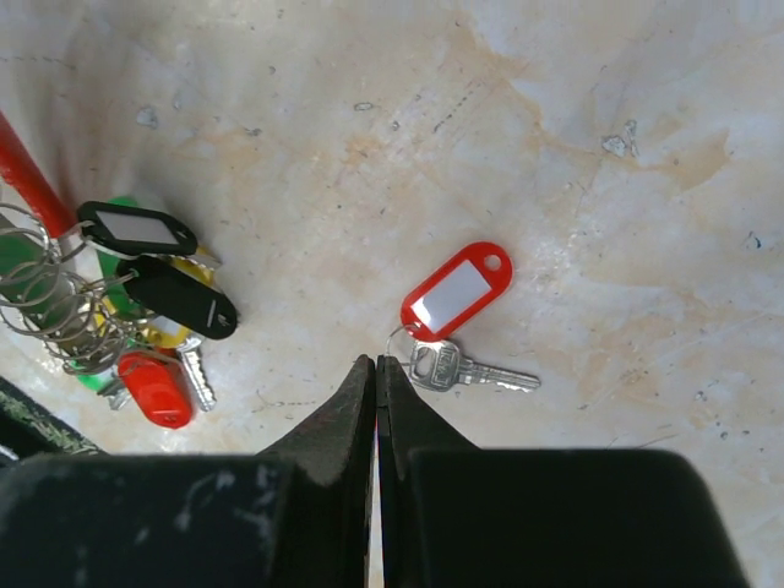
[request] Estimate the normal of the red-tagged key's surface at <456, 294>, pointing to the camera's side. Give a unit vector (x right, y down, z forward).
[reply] x=-0.19, y=0.32, z=-0.93
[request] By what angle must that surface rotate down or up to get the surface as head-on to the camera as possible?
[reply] Turn it up by 19°.
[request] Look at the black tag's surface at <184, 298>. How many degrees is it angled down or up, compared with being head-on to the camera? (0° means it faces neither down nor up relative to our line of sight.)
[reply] Up by 13°.
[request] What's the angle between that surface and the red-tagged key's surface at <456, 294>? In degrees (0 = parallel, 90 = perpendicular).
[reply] 69°.
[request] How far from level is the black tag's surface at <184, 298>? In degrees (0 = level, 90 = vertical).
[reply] 69°.
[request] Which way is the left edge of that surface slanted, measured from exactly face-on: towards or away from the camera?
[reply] Towards.
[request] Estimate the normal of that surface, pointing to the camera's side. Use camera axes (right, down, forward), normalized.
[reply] x=0.77, y=-0.20, z=-0.60
